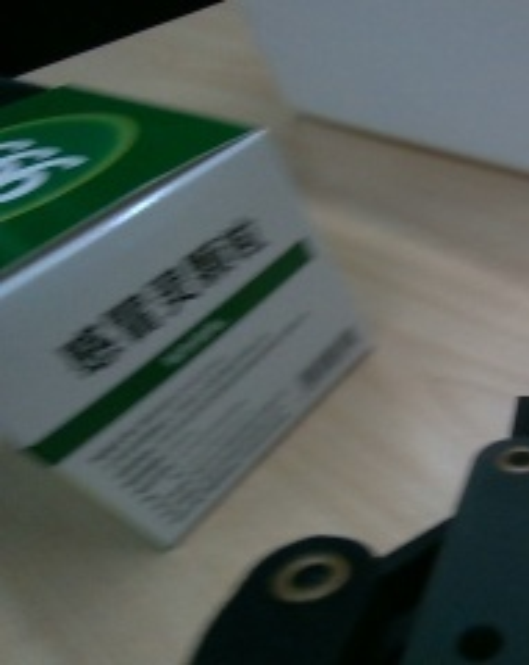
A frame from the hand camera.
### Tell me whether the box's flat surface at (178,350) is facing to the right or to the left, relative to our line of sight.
To the right

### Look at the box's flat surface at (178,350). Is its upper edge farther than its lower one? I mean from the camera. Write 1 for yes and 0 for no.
0

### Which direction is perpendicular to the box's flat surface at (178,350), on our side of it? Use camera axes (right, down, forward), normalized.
(0.56, 0.28, -0.78)

